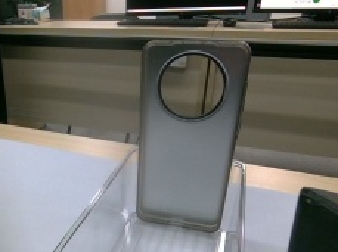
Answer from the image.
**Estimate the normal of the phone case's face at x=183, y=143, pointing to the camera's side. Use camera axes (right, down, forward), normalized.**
[-0.12, 0.30, -0.94]

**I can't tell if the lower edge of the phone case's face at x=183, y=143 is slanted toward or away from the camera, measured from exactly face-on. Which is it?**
Away.

